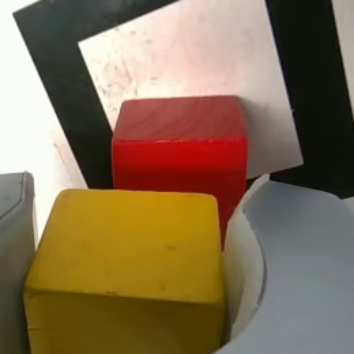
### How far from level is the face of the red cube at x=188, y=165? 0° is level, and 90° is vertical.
5°

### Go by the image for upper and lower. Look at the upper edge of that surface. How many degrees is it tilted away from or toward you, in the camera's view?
toward by 20°

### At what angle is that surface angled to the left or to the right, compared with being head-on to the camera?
left by 1°

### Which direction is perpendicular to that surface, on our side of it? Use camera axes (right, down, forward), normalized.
x=-0.04, y=0.36, z=-0.93

